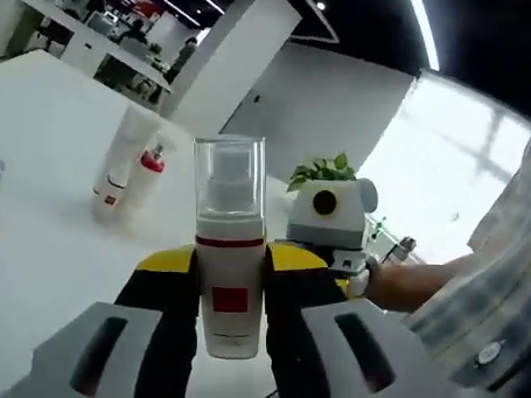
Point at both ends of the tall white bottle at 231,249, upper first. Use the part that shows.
230,137 and 230,358
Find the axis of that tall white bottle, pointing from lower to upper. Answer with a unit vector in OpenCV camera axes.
x=0.00, y=-0.99, z=-0.15
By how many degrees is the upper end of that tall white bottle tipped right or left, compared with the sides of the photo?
0 degrees
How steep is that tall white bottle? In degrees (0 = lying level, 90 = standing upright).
52 degrees
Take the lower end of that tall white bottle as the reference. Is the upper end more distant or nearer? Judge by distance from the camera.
nearer
